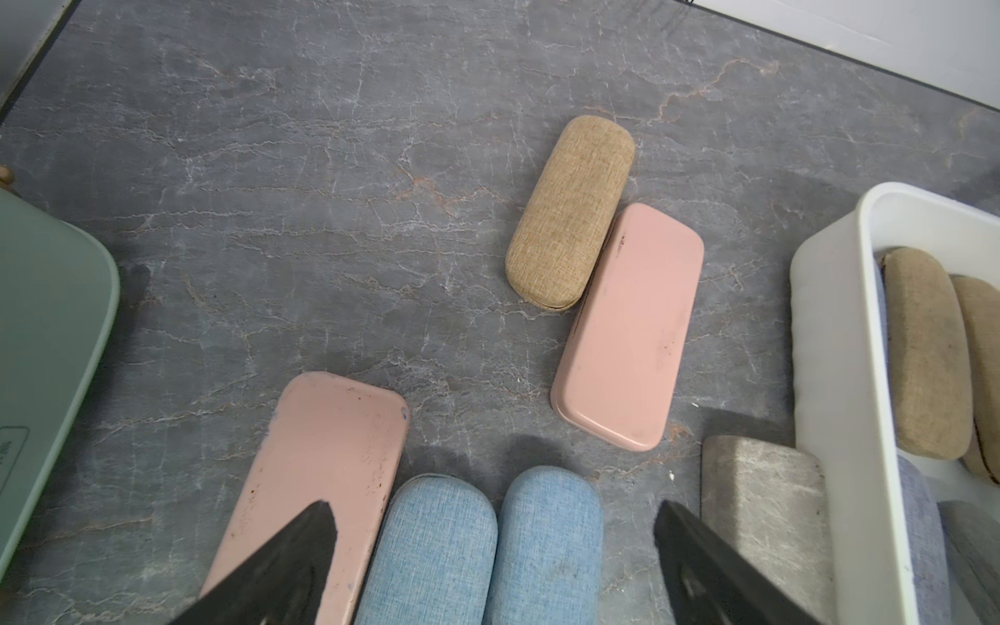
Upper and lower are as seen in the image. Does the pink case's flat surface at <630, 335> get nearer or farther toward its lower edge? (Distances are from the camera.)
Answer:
Nearer.
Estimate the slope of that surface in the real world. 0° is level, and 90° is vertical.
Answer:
2°.
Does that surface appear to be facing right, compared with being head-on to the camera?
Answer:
Yes.
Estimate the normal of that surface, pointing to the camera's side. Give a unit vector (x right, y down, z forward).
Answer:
(0.16, -0.31, -0.94)
